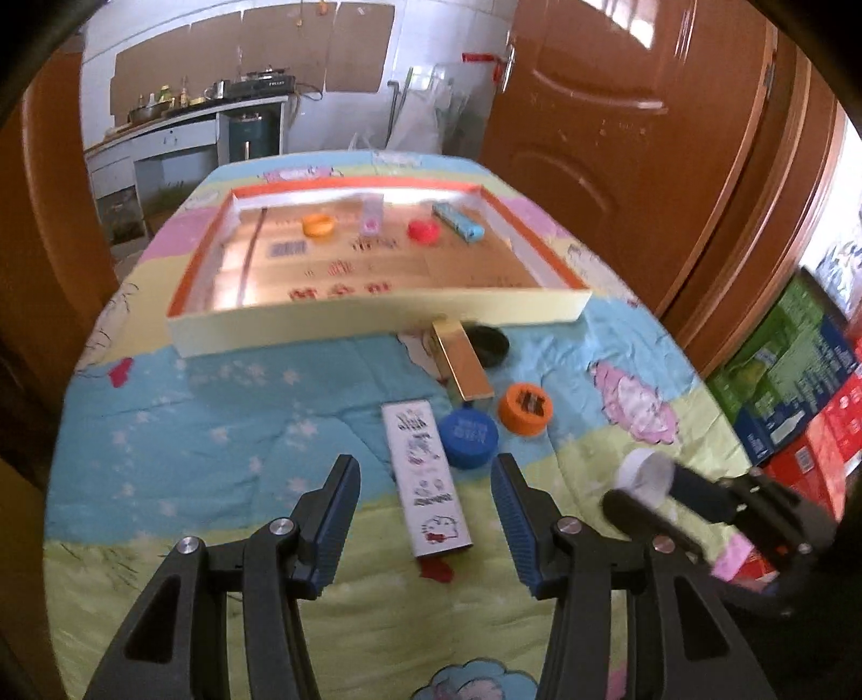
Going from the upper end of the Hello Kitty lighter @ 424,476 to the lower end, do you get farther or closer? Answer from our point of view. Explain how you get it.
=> Ends: lower 441,553; upper 407,399
Axis, upper to lower (right, down, forward): (0.21, 0.72, -0.66)
Result: closer
